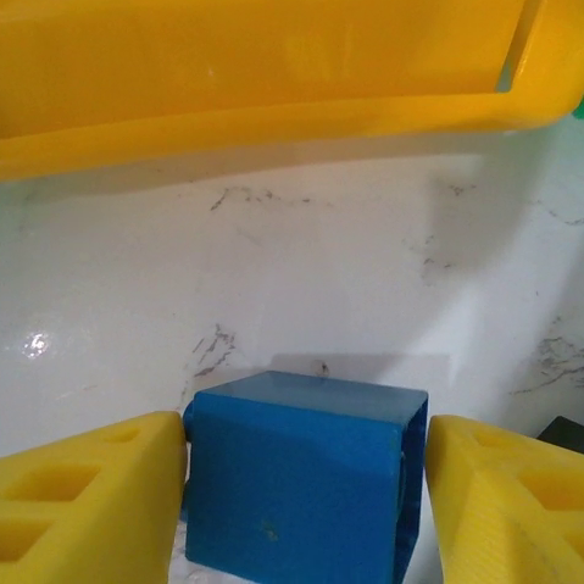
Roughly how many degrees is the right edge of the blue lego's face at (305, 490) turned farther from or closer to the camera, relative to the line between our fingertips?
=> Closer by 12°
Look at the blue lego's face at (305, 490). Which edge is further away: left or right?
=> Left
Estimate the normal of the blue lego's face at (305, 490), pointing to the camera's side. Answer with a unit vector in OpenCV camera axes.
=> (-0.25, -0.01, -0.97)
